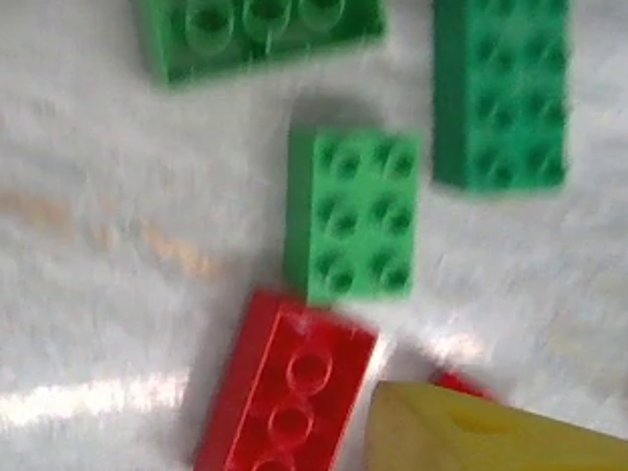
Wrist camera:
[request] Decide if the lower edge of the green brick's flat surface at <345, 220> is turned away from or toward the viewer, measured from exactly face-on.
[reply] away
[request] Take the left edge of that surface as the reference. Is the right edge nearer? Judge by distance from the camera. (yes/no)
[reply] no
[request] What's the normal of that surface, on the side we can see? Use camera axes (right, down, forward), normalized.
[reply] x=0.34, y=0.20, z=-0.92
